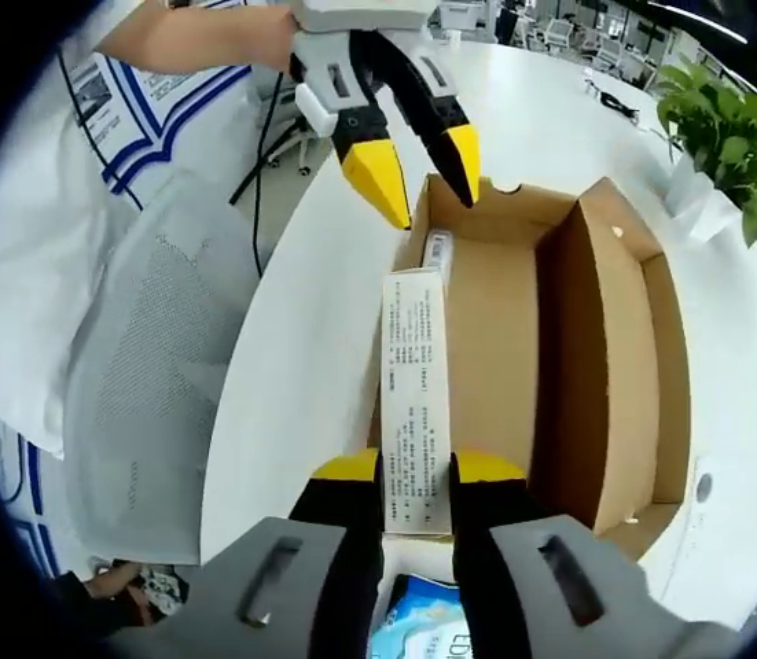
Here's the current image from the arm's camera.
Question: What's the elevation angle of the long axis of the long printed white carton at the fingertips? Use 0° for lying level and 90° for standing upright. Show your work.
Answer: Ends: upper (414, 268); lower (416, 536)
Axis, lower to upper (right, down, forward): (0.03, -0.95, 0.32)
Up: (-0.16, -0.38, -0.91)
Result: 3 degrees.

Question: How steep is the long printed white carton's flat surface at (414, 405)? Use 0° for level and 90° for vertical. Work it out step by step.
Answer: Normal (right, down, forward): (-0.24, -0.32, -0.92)
Up: (-0.16, -0.38, -0.91)
Result: 5 degrees.

